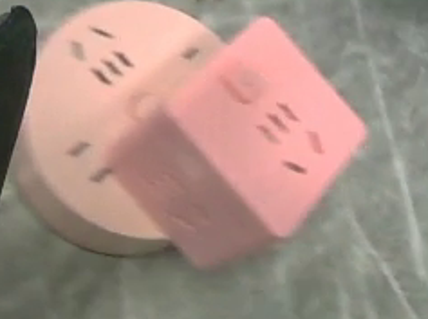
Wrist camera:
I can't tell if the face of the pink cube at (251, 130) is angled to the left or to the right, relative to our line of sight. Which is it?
To the right
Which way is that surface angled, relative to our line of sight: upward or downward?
Upward
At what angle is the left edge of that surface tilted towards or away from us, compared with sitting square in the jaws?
Towards us by 29 degrees
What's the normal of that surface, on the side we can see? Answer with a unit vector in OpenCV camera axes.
(0.43, -0.28, -0.86)
